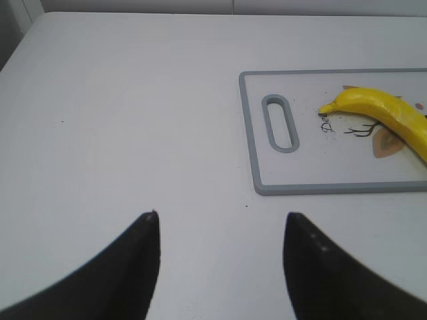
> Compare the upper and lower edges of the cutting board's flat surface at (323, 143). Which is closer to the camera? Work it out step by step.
Normal (right, down, forward): (0.01, -0.61, -0.79)
Result: The lower edge
